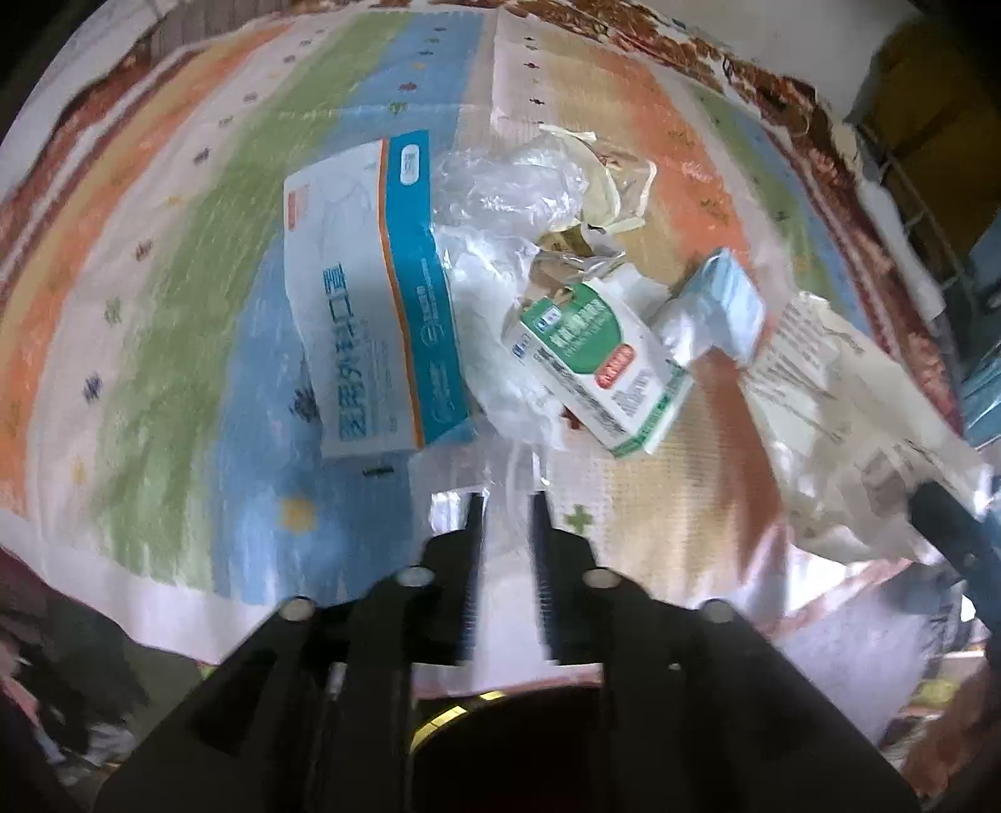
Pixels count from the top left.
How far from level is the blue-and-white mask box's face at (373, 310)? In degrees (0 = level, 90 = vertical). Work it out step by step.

Normal (right, down, forward): x=-0.27, y=0.16, z=-0.95
Up: x=0.20, y=-0.29, z=-0.94
Result: 38 degrees

